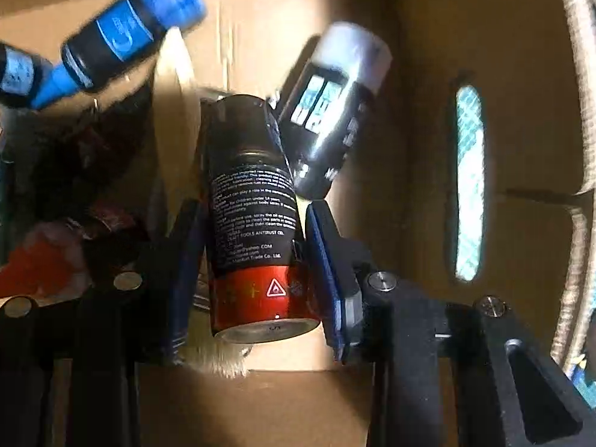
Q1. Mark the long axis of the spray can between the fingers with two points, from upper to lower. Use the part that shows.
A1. (242, 94) and (264, 342)

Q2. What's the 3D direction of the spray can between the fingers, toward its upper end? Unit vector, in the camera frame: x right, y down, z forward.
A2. [-0.15, -0.87, 0.47]

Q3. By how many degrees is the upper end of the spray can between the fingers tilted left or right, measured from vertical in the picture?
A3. 5 deg left

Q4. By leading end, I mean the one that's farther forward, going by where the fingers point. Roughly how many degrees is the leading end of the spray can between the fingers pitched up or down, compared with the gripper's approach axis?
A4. 30 deg up

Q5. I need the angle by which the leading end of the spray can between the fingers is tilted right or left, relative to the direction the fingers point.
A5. 5 deg left

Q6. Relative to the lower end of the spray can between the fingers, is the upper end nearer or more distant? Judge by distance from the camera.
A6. more distant

